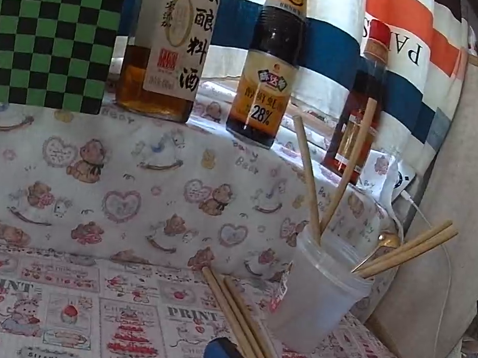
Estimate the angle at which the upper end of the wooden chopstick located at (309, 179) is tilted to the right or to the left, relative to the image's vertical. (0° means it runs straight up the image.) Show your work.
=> Ends: upper (296, 115); lower (316, 245)
Result: Left by 9°
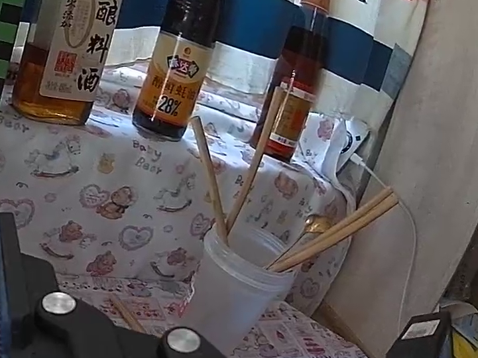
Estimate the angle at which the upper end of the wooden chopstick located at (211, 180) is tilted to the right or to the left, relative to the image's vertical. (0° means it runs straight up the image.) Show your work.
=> Ends: upper (194, 115); lower (224, 245)
Result: Left by 13°
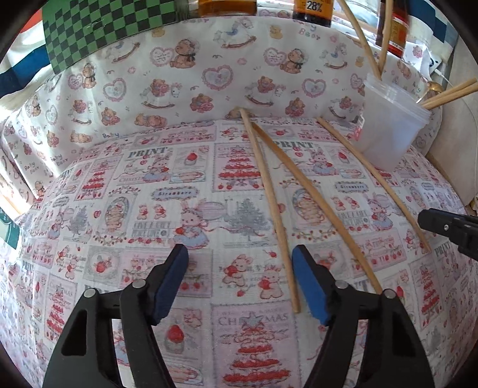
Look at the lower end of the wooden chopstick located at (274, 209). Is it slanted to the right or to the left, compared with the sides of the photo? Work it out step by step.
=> Ends: lower (298, 313); upper (242, 107)
Result: Right
